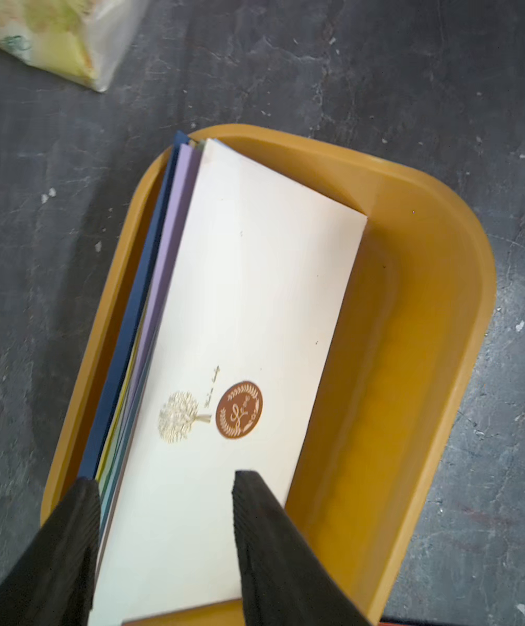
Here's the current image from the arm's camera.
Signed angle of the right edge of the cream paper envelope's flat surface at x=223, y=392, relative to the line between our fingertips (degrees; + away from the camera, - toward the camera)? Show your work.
Normal (right, down, forward): (0.62, 0.19, -0.76)
Line between the fingertips: (0.96, -0.01, 0.27)
Result: 23
